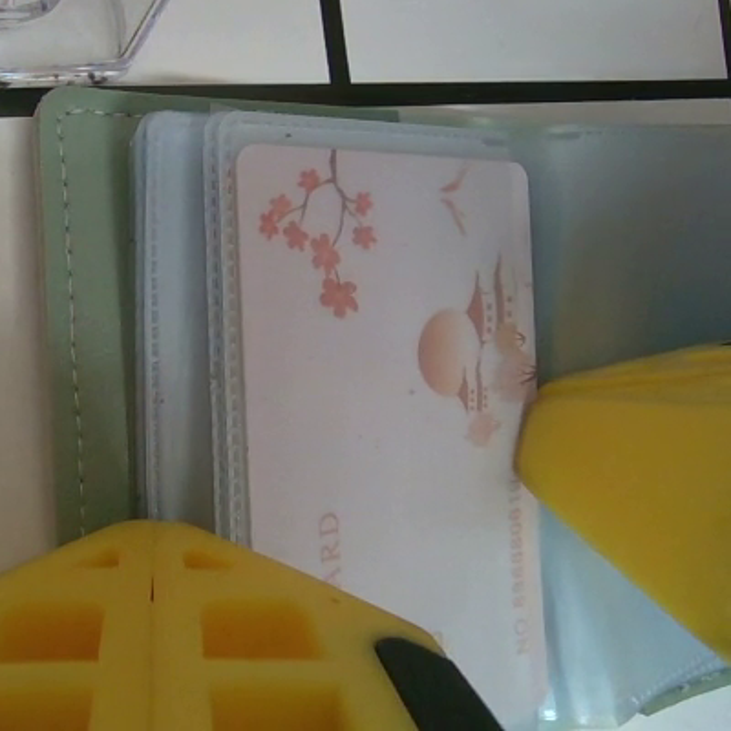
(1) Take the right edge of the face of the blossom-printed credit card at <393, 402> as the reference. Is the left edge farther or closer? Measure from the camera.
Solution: closer
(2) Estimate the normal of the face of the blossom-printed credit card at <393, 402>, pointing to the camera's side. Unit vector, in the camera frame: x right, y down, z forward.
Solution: [0.63, 0.07, -0.77]
